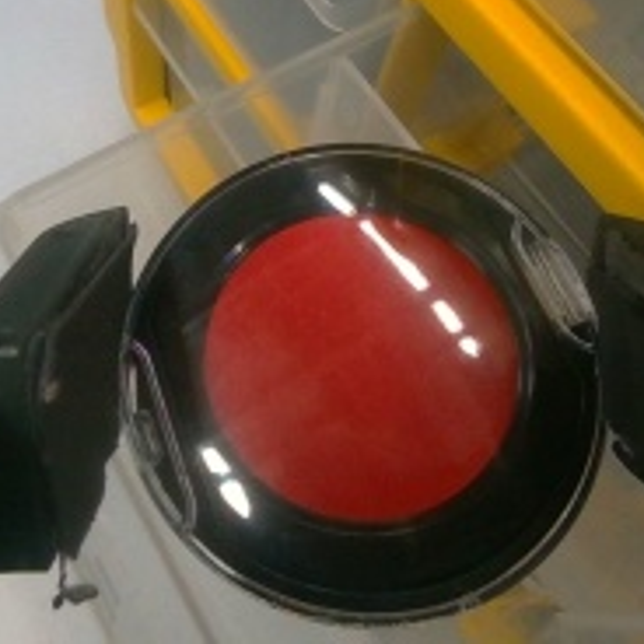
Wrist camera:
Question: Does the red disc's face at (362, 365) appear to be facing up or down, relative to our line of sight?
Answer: up

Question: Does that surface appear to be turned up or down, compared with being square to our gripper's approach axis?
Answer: up

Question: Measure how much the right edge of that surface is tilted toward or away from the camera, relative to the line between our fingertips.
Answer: 1° toward

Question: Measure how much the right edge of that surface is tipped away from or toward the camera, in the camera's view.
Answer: 5° away

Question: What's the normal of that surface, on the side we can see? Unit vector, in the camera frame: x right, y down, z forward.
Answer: x=0.04, y=-0.33, z=-0.94

